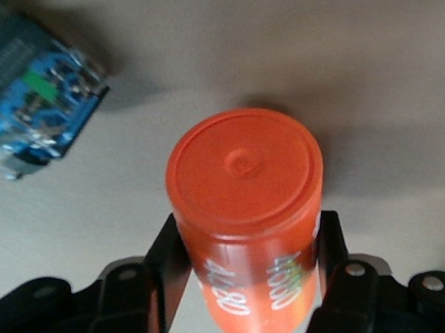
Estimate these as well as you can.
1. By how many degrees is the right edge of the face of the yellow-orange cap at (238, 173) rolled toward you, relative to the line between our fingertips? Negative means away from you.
5
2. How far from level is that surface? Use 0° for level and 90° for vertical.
82 degrees
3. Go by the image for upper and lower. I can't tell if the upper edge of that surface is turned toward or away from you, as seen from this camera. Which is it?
away
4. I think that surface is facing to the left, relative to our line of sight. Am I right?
yes
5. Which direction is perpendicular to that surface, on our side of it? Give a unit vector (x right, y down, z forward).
x=-0.21, y=-0.50, z=-0.84
